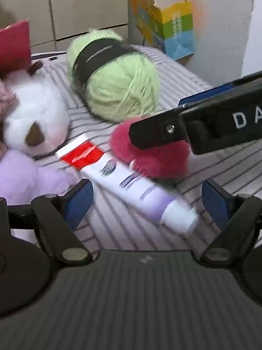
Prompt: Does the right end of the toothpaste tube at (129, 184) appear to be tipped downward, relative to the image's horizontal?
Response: Yep

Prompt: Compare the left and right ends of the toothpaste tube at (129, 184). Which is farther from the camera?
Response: The left end

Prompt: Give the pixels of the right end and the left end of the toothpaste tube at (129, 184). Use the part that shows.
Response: (195, 226) and (64, 140)

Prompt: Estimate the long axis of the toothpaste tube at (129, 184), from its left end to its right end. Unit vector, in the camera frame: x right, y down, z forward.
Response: x=0.69, y=0.43, z=-0.58

